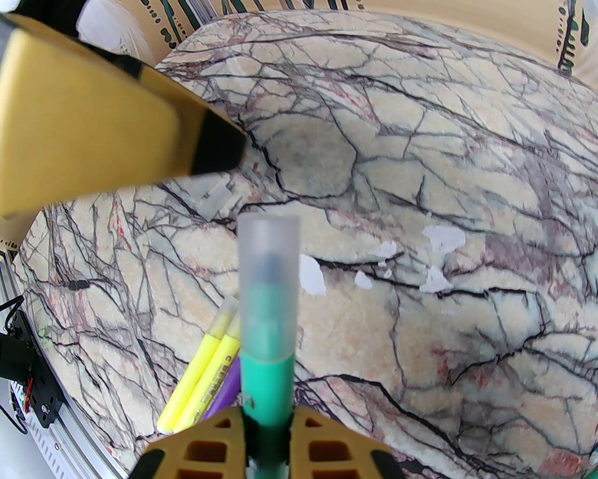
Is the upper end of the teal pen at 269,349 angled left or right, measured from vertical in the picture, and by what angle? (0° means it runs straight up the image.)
0°.
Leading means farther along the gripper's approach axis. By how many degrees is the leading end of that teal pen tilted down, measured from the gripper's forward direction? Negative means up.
-72
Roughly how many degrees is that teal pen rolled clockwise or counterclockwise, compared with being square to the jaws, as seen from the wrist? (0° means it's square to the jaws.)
1° clockwise.
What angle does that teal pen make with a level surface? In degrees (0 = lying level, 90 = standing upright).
34°.
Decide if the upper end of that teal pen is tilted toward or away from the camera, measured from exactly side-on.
Toward the camera.
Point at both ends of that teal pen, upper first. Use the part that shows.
269,213 and 268,478
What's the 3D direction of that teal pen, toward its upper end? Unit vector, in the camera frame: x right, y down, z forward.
[0.02, -0.99, -0.16]
